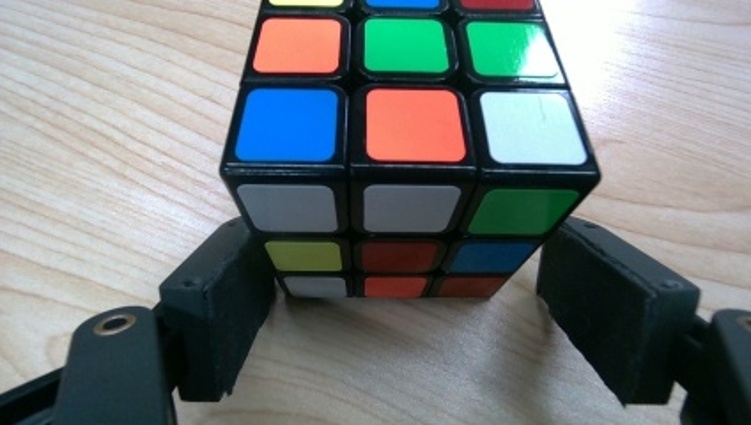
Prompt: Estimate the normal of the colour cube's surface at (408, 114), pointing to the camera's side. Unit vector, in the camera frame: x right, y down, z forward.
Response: x=0.02, y=-0.45, z=-0.89

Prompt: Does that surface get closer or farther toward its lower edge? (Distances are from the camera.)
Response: Closer

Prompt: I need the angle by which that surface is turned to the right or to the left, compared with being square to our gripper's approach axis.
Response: 0°

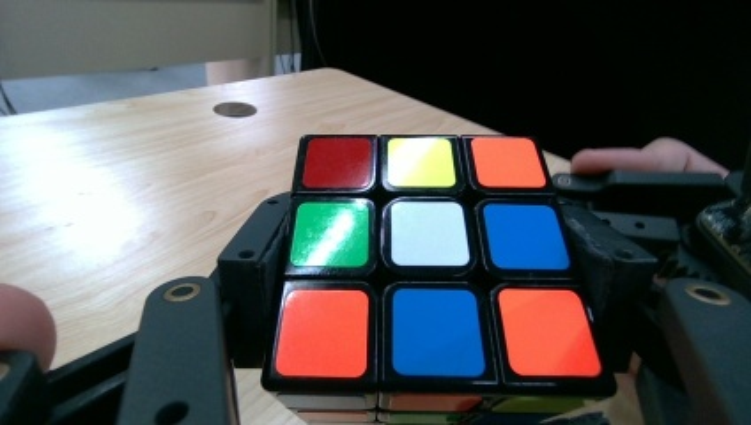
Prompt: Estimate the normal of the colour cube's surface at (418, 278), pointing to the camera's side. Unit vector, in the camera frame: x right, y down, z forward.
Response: x=-0.04, y=-0.59, z=-0.81

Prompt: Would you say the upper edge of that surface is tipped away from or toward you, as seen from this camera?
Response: Away

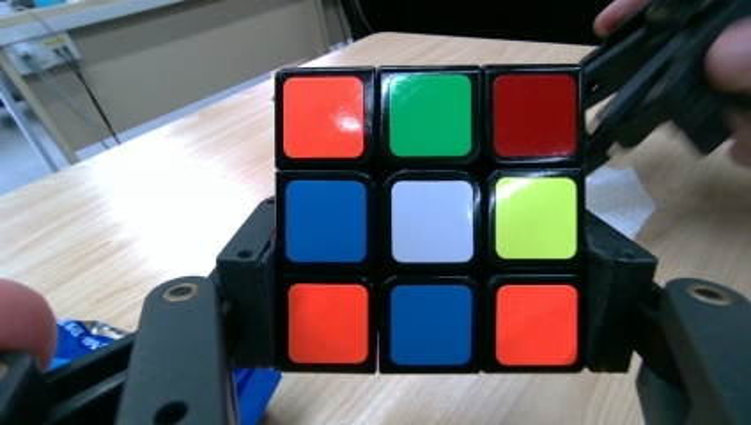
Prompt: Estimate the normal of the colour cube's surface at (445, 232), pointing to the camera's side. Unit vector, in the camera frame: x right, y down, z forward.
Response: x=-0.05, y=0.02, z=-1.00

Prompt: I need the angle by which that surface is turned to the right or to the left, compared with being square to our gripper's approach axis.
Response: Left by 3°

